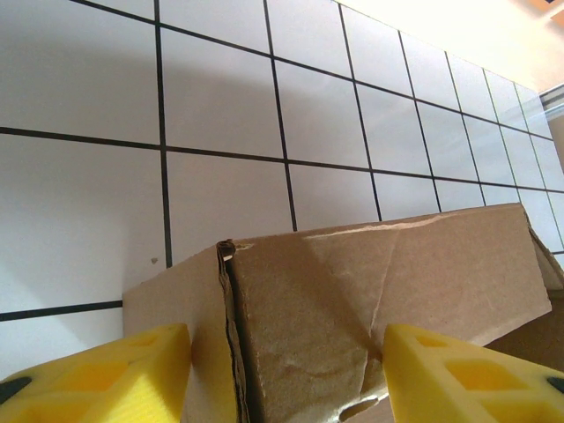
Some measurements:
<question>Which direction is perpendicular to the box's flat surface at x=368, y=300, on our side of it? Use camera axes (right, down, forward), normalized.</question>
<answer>(0.52, -0.32, -0.79)</answer>
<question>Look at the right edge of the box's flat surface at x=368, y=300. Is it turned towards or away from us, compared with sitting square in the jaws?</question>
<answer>away from us</answer>
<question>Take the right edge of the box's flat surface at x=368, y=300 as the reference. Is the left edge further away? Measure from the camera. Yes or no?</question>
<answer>no</answer>
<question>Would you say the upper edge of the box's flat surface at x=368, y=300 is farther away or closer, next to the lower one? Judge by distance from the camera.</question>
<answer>farther away</answer>
